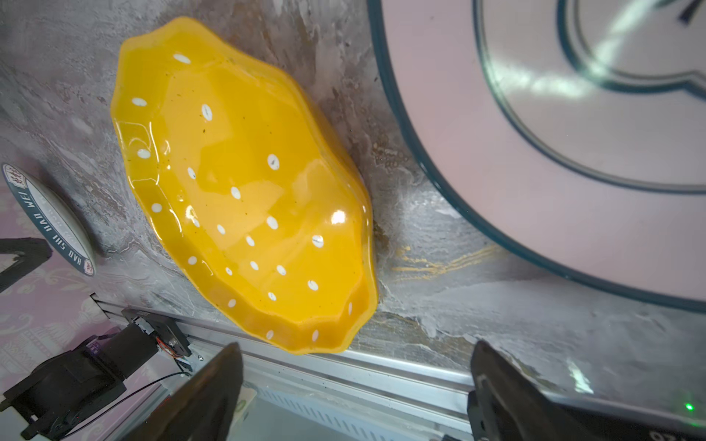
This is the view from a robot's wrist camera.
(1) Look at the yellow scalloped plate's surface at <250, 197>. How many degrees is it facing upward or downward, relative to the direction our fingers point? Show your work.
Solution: Normal (right, down, forward): (-0.44, 0.48, -0.76)
Fingers: (0.00, -0.47, 0.88)
Result: down by 4 degrees
